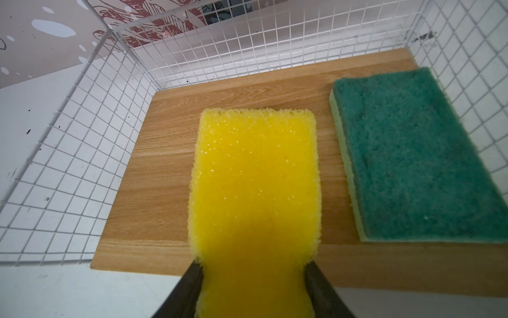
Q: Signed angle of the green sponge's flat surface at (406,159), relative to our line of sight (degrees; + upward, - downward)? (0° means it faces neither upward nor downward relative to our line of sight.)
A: 29
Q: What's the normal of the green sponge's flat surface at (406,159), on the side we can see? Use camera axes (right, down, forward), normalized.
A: [-0.22, -0.45, -0.87]
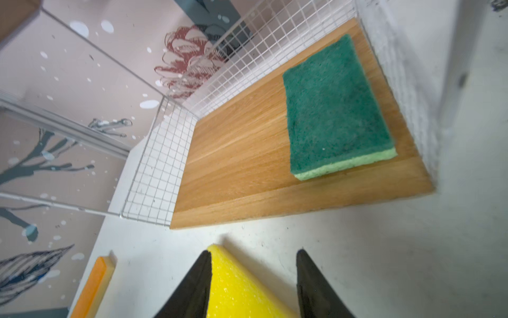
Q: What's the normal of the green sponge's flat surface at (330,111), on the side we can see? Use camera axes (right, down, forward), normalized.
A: [-0.62, -0.41, -0.67]
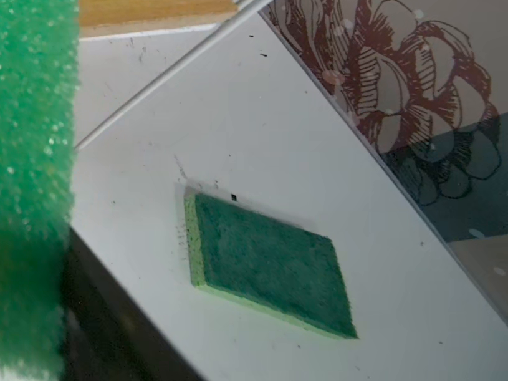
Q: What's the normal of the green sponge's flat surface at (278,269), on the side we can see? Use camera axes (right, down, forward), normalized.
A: [0.63, -0.30, -0.71]
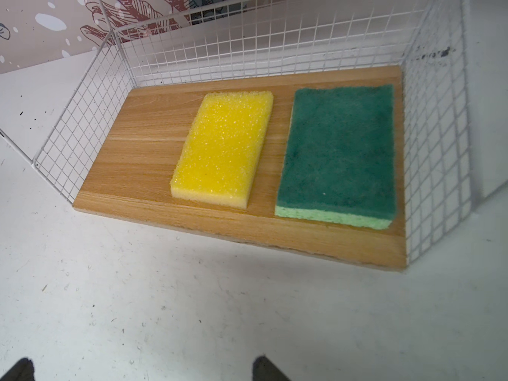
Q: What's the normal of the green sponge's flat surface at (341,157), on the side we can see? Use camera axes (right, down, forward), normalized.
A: [-0.02, -0.58, -0.81]
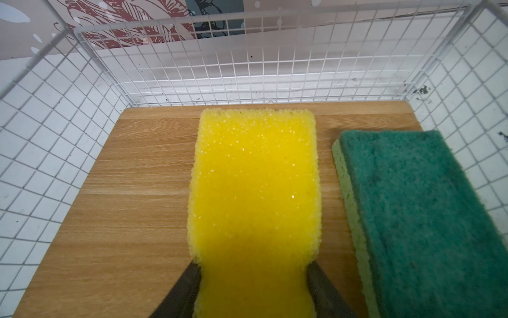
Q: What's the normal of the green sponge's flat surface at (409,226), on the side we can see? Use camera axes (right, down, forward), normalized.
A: [-0.06, -0.51, -0.86]
